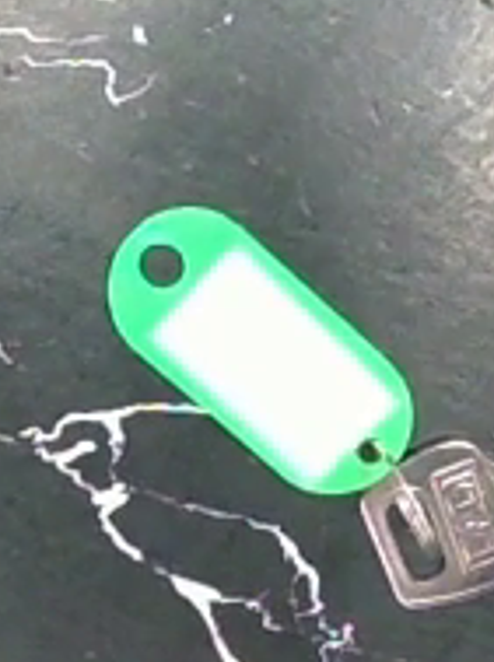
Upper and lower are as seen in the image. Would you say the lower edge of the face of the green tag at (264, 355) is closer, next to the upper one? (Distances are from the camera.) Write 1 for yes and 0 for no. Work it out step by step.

Normal (right, down, forward): x=0.03, y=0.20, z=-0.98
Result: 0

